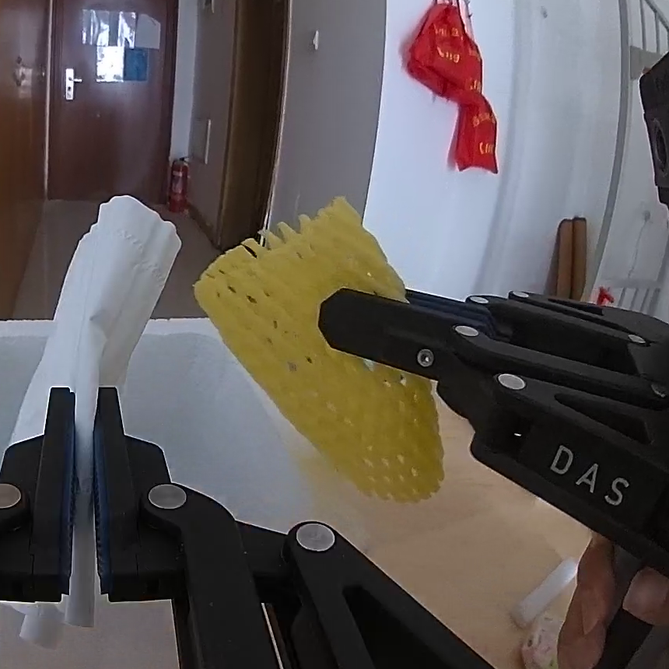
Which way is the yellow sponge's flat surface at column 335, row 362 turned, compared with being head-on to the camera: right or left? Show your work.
Normal (right, down, forward): x=-0.17, y=0.33, z=-0.93
Result: Left
